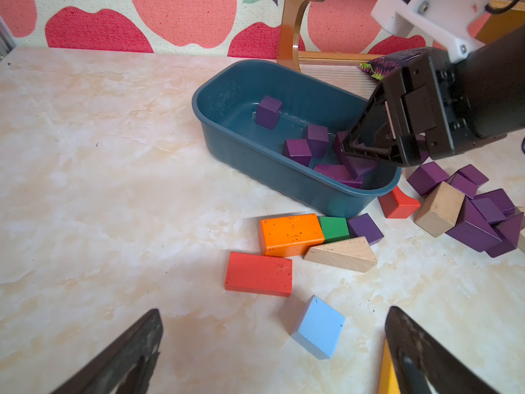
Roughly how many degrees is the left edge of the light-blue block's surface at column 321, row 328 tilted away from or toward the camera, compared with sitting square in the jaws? Toward by 6°
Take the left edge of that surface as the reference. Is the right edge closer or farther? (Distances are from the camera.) Farther
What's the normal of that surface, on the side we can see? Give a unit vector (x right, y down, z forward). [0.07, -0.56, -0.82]
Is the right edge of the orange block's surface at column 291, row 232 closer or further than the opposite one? Further
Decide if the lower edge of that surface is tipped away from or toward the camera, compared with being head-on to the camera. Toward
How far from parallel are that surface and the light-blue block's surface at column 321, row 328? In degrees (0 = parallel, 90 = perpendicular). 1°
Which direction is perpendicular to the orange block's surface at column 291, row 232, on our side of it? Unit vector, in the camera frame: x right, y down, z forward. [0.09, -0.57, -0.82]
